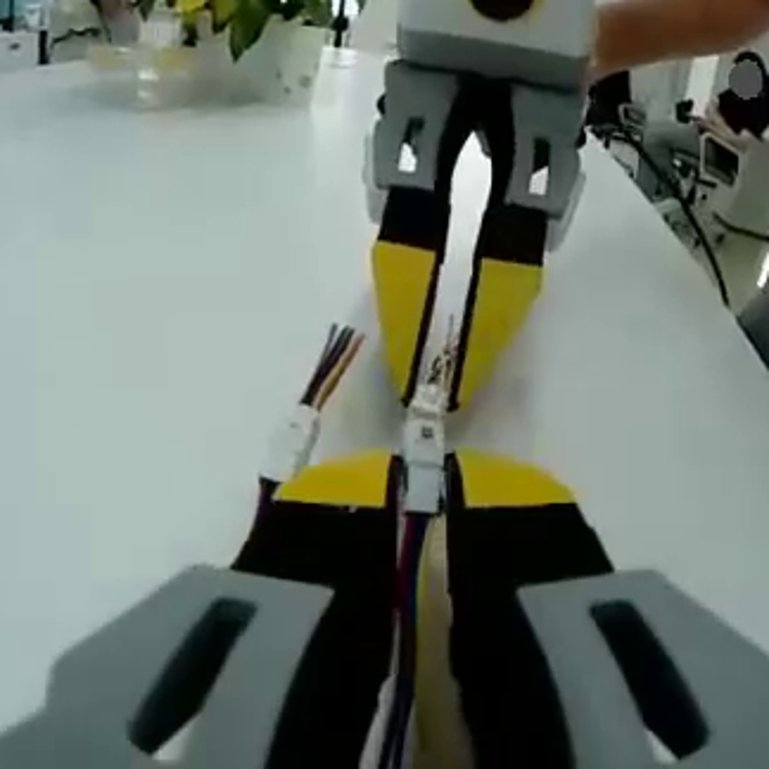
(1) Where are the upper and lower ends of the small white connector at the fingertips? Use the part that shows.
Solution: <427, 382> and <421, 513>
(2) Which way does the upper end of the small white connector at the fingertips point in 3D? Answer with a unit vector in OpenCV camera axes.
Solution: [0.10, -0.59, 0.80]
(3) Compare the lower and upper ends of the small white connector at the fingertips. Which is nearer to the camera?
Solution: the lower end
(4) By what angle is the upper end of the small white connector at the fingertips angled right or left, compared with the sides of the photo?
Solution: right by 3°
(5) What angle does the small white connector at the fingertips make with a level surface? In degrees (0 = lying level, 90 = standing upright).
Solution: 4°
